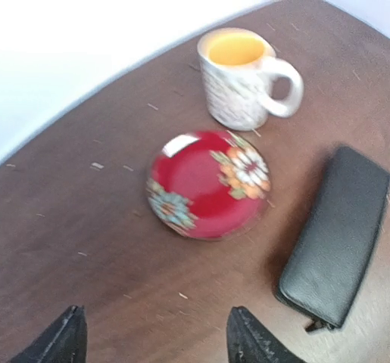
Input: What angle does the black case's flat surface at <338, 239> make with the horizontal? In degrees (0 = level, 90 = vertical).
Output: 3°
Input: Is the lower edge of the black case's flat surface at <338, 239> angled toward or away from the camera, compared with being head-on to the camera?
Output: toward
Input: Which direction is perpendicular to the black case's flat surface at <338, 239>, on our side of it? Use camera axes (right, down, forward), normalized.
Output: x=-0.07, y=-0.42, z=-0.90
